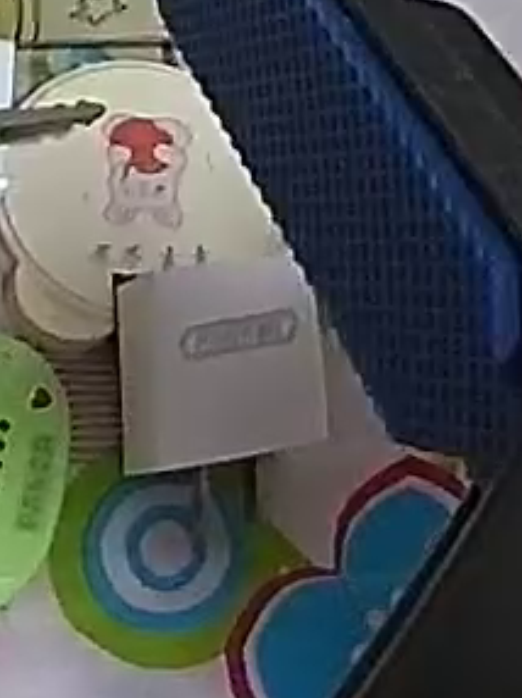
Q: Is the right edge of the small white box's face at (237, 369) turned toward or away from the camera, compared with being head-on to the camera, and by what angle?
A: Away by 24°
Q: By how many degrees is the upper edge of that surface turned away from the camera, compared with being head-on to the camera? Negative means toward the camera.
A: 9
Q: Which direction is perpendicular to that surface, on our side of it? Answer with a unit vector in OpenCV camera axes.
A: [0.41, -0.16, -0.90]
